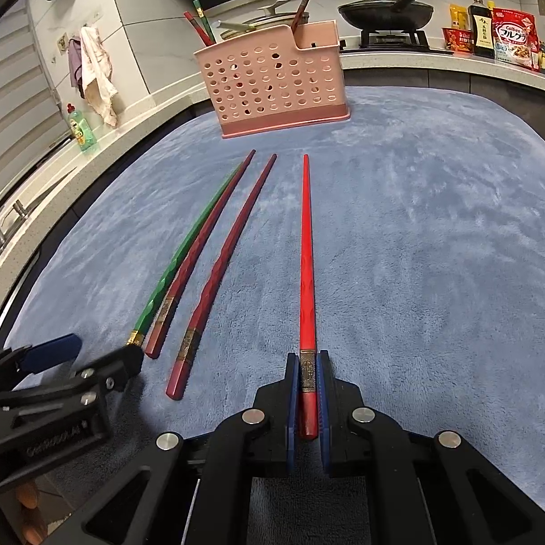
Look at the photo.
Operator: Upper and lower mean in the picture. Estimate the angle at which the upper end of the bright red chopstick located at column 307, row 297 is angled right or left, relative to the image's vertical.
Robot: Left by 1 deg
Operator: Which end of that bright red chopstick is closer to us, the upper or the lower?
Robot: The lower end
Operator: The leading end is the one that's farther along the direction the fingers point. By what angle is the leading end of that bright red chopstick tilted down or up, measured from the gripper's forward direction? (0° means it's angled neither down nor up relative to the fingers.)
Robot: Up by 37 deg
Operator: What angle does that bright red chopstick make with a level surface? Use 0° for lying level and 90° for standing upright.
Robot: 1 deg
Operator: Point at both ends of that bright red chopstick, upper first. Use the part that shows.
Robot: column 305, row 154 and column 309, row 439
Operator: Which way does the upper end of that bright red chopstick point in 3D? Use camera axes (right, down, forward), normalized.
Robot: x=0.07, y=-0.74, z=0.67
